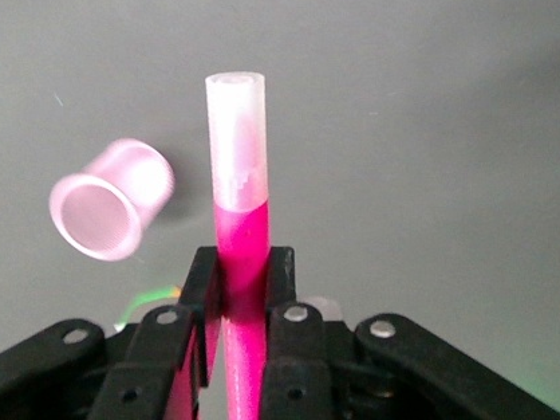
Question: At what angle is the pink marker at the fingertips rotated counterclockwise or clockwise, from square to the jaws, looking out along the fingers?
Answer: 0°

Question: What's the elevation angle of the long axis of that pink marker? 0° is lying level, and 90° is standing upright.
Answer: 9°

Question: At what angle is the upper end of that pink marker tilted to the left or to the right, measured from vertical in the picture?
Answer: 2° left

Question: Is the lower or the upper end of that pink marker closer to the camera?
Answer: Upper

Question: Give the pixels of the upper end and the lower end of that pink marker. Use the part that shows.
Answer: (237, 72) and (249, 419)

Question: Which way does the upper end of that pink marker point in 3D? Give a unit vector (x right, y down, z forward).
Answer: x=-0.02, y=-0.93, z=-0.37

